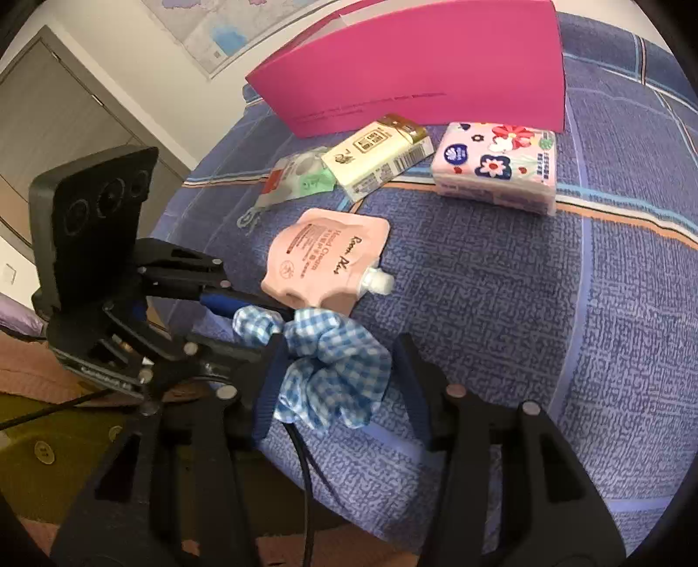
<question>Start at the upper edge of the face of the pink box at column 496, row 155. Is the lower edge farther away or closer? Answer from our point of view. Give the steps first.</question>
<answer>Normal (right, down, forward): [-0.50, -0.32, -0.80]
Result: closer</answer>
